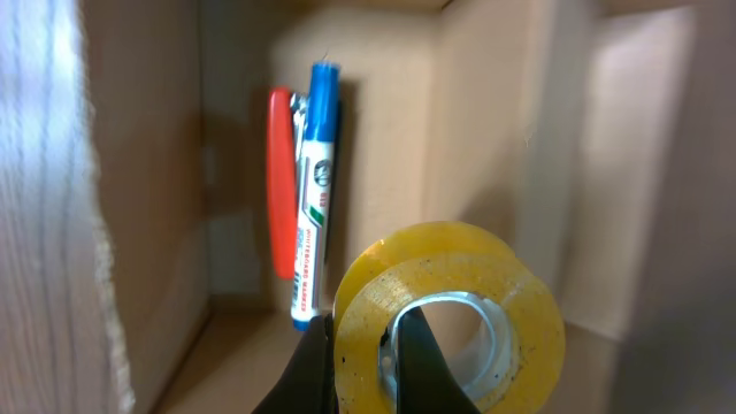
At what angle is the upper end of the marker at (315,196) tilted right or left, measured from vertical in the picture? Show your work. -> Ends: upper (326,61); lower (304,330)
Result: right by 5 deg
